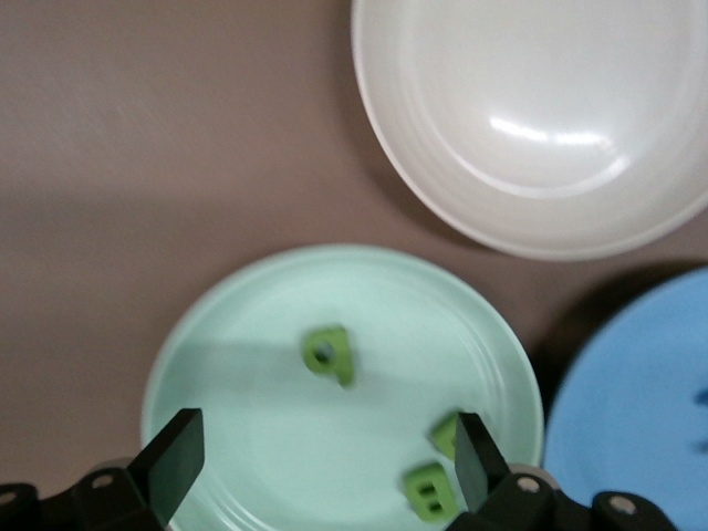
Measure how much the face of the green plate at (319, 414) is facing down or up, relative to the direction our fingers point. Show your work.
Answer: Normal (right, down, forward): x=0.03, y=0.19, z=-0.98
Fingers: x=0.01, y=-0.08, z=1.00
Result: 7° down
